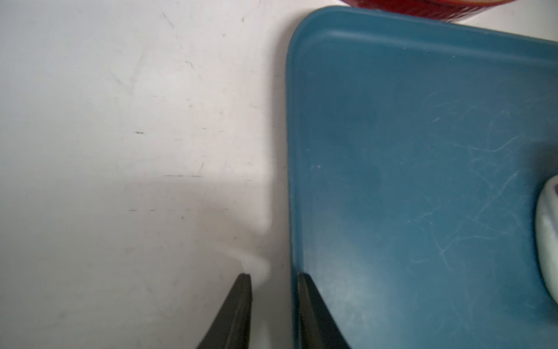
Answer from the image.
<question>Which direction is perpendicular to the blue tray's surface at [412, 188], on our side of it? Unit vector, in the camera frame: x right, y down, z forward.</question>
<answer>(0.19, -0.10, -0.98)</answer>
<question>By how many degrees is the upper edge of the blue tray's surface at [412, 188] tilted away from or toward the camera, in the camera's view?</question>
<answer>5 degrees away</answer>
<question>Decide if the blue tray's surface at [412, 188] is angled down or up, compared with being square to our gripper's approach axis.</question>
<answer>up</answer>
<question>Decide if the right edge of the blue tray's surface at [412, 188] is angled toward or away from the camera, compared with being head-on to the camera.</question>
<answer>away</answer>
